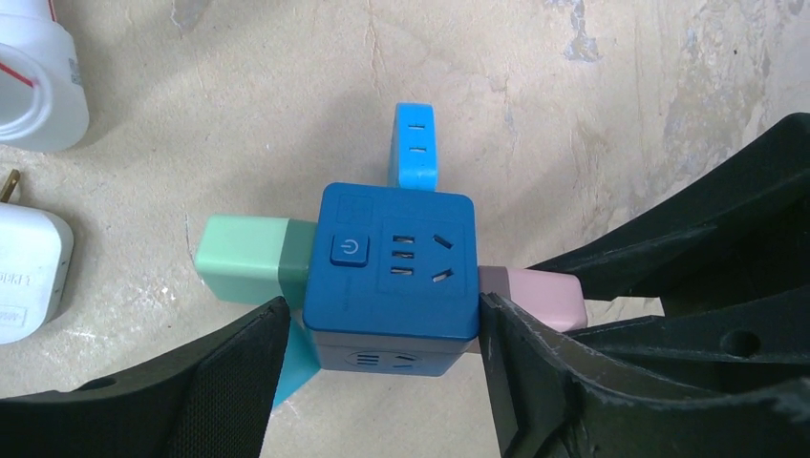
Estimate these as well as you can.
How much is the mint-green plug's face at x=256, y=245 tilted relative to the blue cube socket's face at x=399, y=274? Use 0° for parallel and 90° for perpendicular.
6°.
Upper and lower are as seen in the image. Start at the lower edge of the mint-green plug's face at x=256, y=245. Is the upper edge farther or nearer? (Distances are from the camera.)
Farther.
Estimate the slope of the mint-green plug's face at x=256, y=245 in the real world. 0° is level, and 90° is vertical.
34°.
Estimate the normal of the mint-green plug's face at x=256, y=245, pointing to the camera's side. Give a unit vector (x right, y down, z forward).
x=0.03, y=-0.45, z=-0.89
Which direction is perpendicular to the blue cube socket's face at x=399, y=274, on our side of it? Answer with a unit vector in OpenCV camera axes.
x=0.12, y=-0.48, z=-0.87
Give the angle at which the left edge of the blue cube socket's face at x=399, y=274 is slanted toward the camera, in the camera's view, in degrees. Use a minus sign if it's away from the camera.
7
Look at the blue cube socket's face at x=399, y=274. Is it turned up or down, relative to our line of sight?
Up.
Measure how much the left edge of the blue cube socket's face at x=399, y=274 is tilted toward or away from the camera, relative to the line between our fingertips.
Toward by 7°.
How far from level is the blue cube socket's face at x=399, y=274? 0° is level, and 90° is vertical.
33°.
